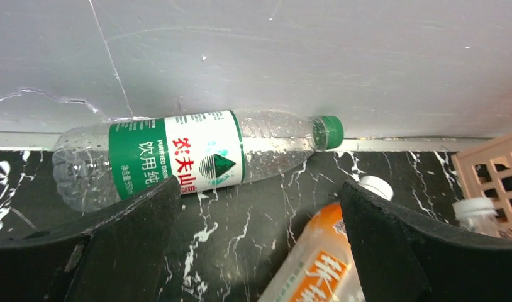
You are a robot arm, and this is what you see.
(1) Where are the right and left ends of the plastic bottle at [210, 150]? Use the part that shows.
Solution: [343, 132] and [53, 171]
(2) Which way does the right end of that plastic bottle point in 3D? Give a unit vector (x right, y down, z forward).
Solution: (0.94, -0.13, 0.32)
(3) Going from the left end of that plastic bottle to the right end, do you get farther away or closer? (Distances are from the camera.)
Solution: Farther away
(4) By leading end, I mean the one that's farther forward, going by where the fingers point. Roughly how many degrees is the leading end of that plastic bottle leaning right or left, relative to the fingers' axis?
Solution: 70 degrees right
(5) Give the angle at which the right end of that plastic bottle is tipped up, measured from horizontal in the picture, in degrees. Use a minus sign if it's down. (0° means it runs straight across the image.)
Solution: 8
